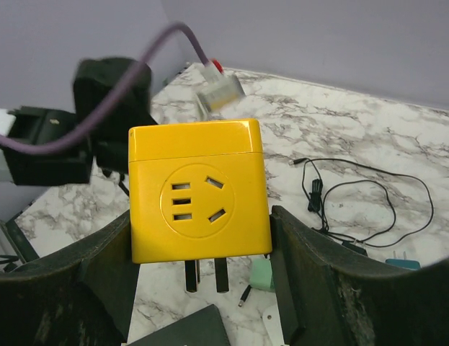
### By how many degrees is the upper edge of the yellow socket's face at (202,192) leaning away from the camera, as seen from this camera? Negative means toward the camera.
5

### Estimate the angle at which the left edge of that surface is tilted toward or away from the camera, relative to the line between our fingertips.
2° toward.

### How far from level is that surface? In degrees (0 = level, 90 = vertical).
35°.

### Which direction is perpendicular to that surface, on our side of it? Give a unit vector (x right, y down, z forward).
x=0.03, y=-0.15, z=-0.99

